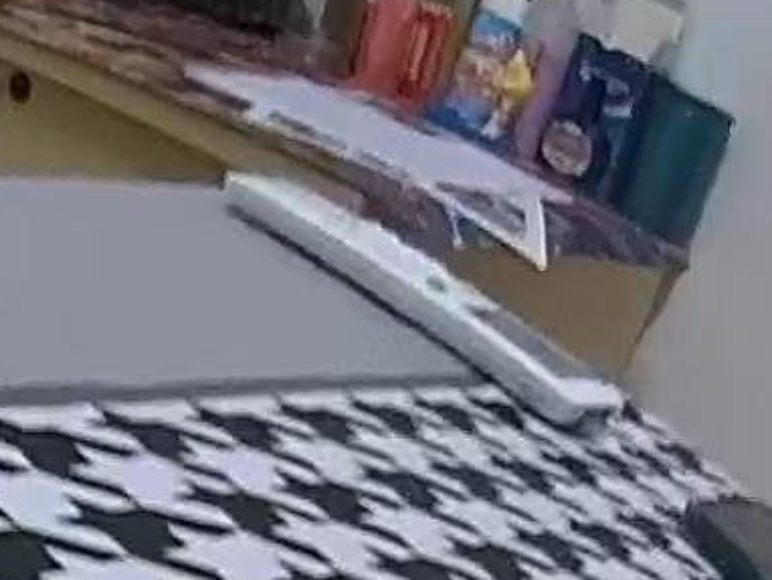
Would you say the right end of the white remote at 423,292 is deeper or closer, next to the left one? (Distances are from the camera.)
Closer.
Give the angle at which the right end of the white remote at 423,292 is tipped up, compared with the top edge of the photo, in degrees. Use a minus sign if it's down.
-34
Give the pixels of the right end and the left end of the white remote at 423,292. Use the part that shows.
607,425 and 228,174
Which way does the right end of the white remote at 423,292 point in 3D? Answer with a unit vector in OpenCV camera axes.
[0.72, 0.45, -0.53]
